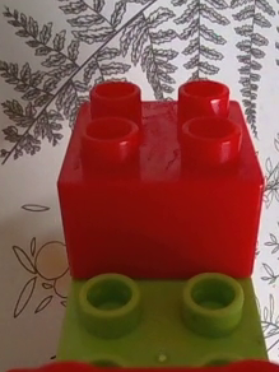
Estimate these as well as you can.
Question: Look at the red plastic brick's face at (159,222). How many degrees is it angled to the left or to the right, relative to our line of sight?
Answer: 0 degrees.

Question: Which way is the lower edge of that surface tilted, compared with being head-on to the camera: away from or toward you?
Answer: Away from me.

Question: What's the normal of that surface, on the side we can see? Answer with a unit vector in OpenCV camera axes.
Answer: [-0.03, 0.51, -0.86]

